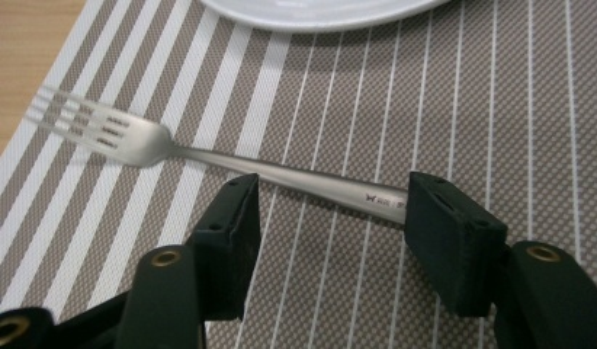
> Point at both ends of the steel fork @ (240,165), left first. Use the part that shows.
(26,113) and (408,206)
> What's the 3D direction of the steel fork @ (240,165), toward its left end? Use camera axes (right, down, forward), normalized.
x=-0.92, y=-0.22, z=0.34
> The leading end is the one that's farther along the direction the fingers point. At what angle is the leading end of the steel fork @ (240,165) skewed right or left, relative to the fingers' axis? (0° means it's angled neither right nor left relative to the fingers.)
68 degrees left
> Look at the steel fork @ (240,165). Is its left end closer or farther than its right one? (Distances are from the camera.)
farther
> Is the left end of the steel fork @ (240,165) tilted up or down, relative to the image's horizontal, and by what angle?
14 degrees up
